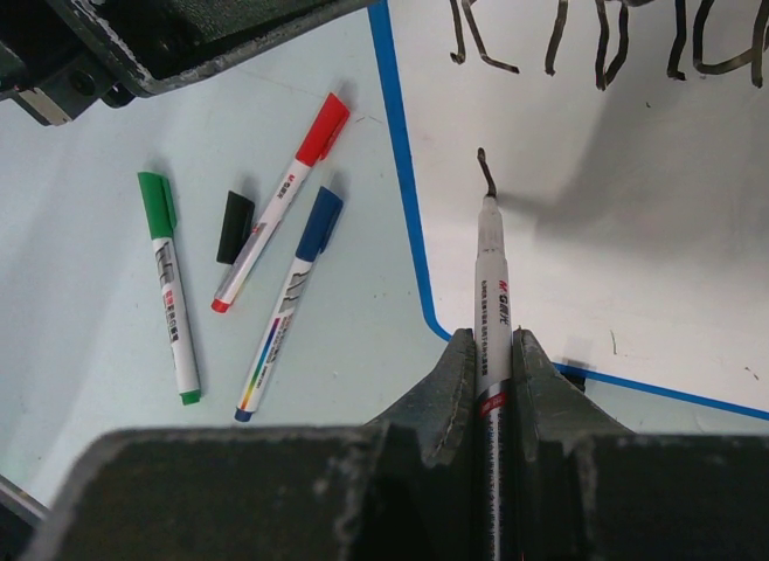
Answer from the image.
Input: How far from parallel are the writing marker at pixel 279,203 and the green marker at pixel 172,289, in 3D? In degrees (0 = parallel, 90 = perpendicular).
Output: 46 degrees.
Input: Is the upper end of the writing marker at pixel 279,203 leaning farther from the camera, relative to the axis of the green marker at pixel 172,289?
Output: Nope.
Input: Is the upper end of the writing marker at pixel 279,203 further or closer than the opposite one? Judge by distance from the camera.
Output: Closer.
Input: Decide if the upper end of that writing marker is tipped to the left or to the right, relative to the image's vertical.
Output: To the right.
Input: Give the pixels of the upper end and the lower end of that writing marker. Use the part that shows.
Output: 342,100 and 215,310
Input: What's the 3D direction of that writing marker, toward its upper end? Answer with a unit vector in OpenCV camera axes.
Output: (0.52, -0.83, -0.19)
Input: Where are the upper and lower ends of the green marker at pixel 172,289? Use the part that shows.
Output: 152,172 and 191,403
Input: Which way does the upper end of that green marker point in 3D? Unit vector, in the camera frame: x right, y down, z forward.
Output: (-0.19, -0.98, 0.11)
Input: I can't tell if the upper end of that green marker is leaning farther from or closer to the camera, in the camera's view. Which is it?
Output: Farther from the camera.
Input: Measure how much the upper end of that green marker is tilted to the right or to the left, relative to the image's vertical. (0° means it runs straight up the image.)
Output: To the left by 10 degrees.
